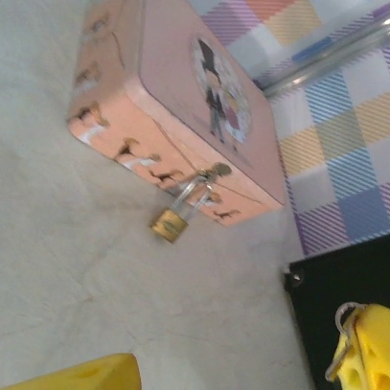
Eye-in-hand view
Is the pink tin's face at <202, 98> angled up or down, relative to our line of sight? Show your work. Normal (right, down, forward): (0.77, -0.34, -0.54)
Result: up
